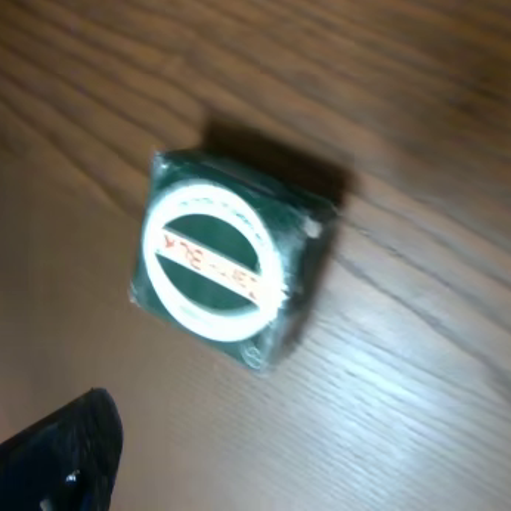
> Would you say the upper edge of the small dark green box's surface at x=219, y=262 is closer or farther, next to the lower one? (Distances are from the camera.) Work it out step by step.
Normal (right, down, forward): [-0.53, 0.23, -0.81]
Result: closer
